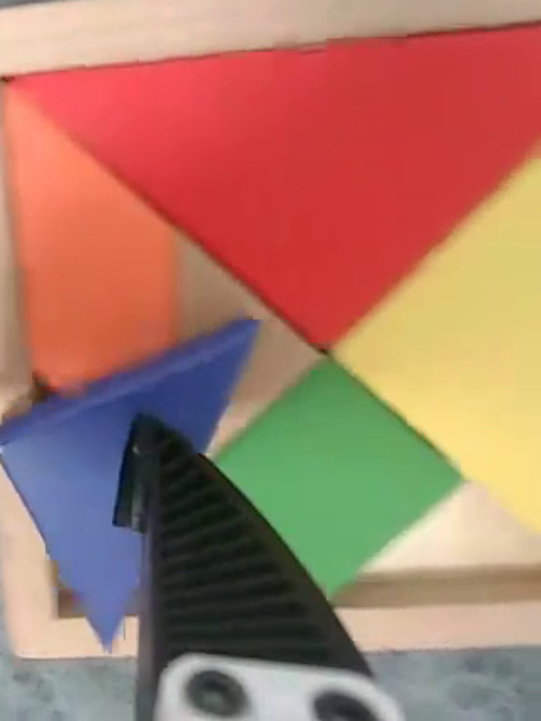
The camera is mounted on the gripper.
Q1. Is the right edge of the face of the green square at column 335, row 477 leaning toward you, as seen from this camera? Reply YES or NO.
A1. NO

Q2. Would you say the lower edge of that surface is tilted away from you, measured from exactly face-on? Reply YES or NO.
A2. YES

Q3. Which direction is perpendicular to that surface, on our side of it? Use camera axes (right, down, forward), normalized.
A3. [0.19, 0.35, -0.92]

